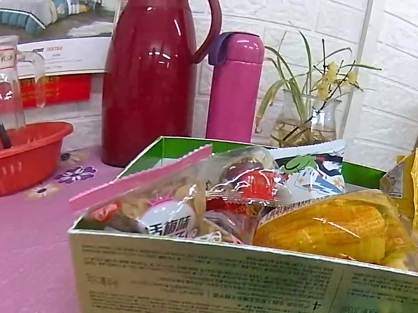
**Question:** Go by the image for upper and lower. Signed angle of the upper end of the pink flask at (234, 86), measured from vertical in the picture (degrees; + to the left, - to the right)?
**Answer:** -6

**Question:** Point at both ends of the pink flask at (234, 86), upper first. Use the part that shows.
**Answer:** (240, 32) and (228, 140)

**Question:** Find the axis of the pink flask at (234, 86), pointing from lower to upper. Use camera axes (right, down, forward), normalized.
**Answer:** (0.05, -0.96, -0.29)

